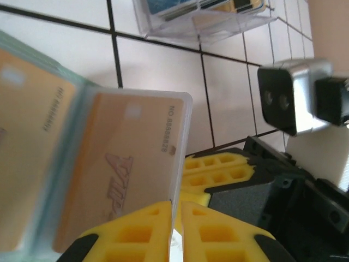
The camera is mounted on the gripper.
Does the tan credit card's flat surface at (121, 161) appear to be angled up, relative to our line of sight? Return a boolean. True
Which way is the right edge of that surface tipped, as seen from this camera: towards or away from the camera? Towards.
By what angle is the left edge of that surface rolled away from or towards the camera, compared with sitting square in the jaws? 22 degrees away.
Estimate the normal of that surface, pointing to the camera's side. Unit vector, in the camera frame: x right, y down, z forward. [-0.37, -0.24, -0.90]
